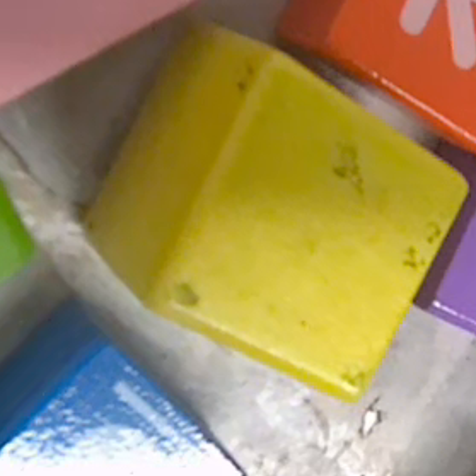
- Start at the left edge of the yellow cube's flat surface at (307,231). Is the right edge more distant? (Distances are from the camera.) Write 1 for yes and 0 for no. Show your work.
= Normal (right, down, forward): x=0.35, y=0.26, z=-0.90
Result: 1
